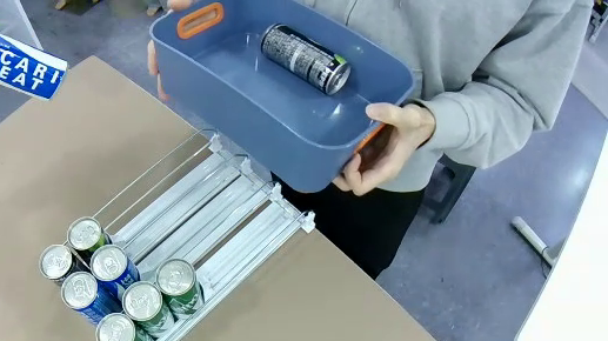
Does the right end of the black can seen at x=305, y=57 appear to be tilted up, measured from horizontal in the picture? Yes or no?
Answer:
No.
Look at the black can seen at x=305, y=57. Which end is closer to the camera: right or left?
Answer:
Right.
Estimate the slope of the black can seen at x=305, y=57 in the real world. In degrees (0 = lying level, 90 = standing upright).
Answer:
1 deg.
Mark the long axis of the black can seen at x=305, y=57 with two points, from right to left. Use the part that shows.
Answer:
x=345, y=83 and x=264, y=34
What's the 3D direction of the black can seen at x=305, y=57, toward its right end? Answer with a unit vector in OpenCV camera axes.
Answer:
[0.78, 0.58, -0.23]
